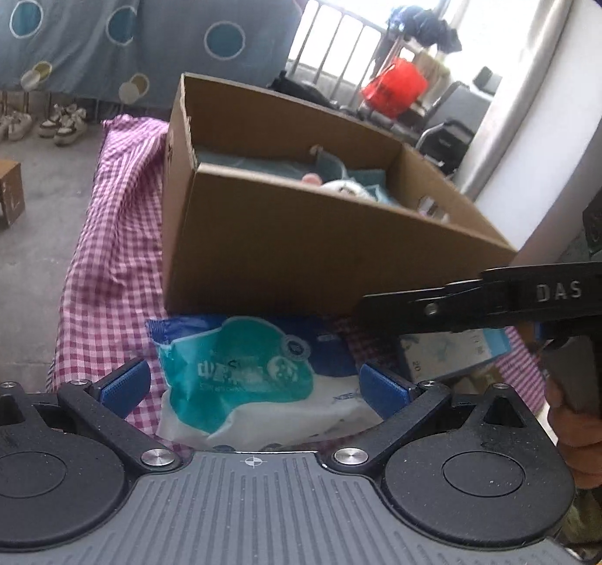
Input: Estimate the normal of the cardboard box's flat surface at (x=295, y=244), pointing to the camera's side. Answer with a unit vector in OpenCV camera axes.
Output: x=0.32, y=0.72, z=-0.62
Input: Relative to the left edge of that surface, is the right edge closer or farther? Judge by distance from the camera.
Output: Farther.
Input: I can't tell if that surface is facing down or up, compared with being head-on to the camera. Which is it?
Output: Down.
